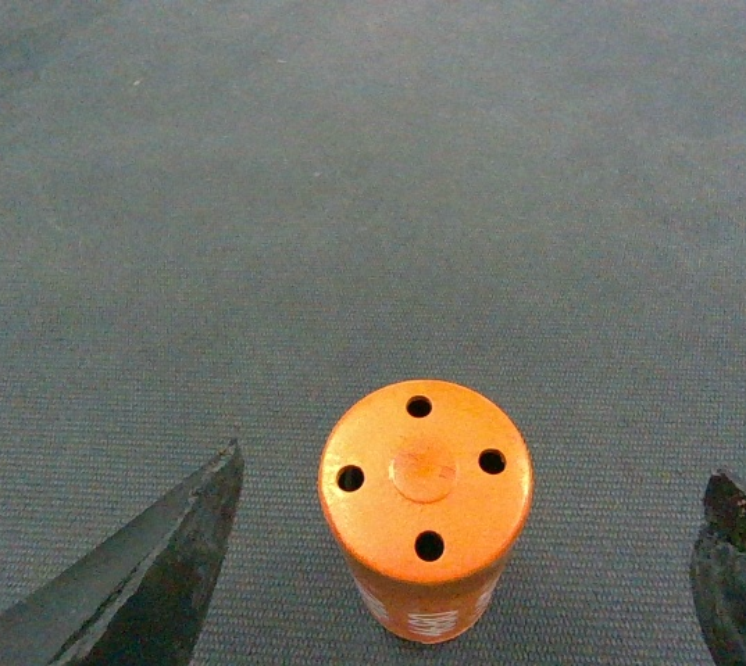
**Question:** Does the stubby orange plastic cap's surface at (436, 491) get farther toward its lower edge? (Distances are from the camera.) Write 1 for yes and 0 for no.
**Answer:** 0

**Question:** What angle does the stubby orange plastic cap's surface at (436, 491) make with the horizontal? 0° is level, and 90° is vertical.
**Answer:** 0°

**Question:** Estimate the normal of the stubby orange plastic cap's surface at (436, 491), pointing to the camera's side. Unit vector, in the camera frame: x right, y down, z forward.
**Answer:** (-0.06, -0.65, -0.75)

